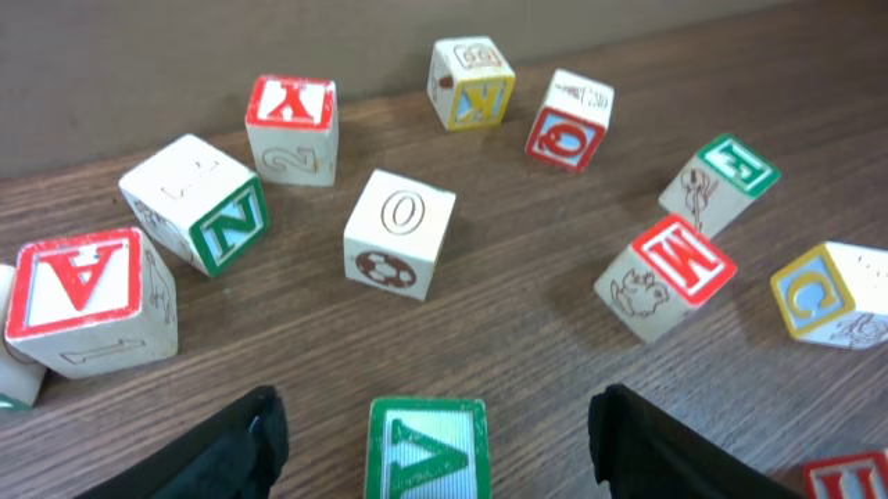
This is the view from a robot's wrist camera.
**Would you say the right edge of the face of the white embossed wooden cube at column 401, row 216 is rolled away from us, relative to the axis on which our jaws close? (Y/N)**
Y

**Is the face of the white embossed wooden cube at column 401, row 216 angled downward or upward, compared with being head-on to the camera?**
up

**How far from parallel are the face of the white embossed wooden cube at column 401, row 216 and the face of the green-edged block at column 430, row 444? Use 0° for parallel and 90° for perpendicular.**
2 degrees

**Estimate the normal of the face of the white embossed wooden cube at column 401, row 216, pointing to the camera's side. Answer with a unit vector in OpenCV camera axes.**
[0.16, -0.53, -0.84]

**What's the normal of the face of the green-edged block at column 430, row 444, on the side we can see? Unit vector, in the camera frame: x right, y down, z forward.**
[0.13, -0.55, -0.82]

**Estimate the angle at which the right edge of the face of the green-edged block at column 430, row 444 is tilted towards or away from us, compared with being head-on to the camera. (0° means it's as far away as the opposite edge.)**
away by 6 degrees

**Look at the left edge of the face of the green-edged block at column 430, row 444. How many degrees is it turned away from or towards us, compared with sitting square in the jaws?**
towards by 7 degrees

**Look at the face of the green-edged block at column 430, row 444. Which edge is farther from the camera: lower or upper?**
upper

